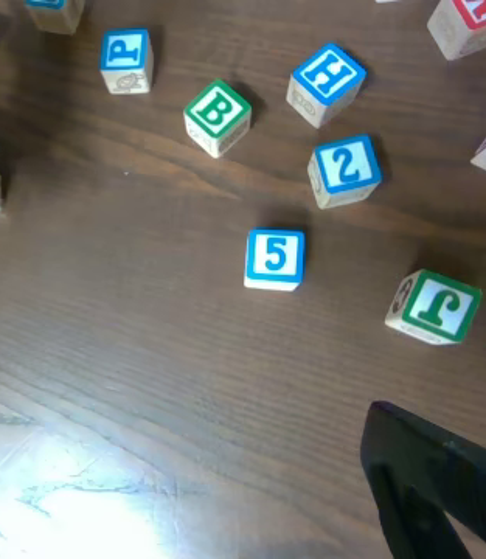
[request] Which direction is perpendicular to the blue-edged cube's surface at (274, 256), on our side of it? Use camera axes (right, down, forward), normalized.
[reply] x=0.03, y=-0.16, z=-0.99
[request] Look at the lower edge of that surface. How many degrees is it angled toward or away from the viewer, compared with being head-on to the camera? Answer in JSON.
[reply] {"direction": "toward", "degrees": 12}
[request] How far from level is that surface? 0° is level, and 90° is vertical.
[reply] 1 degree.
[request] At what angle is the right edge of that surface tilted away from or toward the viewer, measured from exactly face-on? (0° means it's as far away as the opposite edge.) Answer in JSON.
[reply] {"direction": "away", "degrees": 5}
